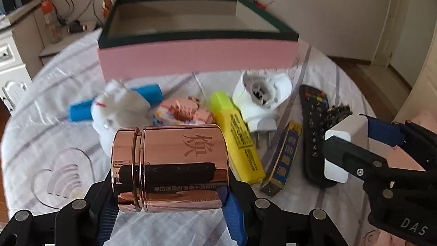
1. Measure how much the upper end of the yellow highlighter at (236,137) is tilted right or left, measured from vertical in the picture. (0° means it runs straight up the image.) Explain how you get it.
Ends: upper (216,91); lower (253,183)
Result: 22 degrees left.
